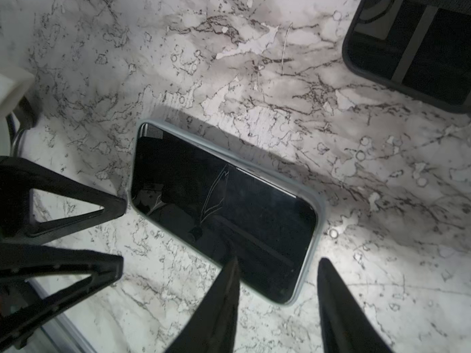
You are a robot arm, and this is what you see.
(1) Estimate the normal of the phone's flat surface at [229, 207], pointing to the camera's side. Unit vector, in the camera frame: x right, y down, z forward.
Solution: [-0.51, 0.20, -0.83]
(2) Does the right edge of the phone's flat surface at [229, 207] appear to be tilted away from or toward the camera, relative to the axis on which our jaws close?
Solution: toward
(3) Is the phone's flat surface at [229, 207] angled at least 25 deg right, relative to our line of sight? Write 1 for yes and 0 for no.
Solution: 0
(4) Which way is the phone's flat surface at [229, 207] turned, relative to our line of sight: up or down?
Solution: down
